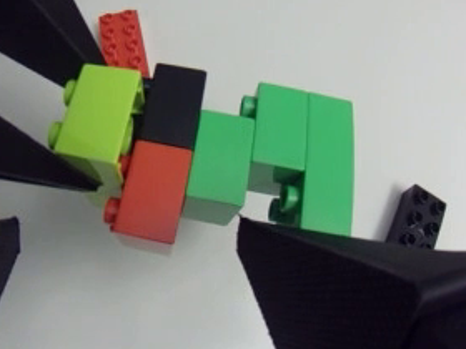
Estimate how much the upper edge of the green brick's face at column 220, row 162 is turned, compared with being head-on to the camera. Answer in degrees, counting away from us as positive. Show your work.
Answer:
Normal (right, down, forward): (0.16, -0.33, -0.93)
Result: 22
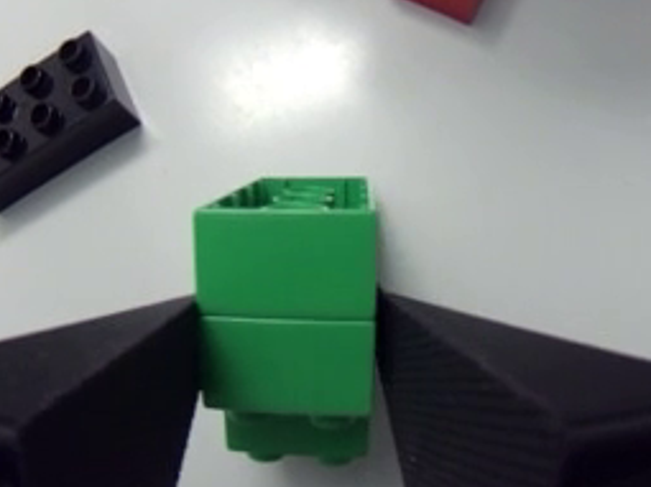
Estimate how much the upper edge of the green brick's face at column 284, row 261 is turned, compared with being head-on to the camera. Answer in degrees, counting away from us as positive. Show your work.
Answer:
Normal (right, down, forward): (-0.07, 0.16, -0.98)
Result: -11
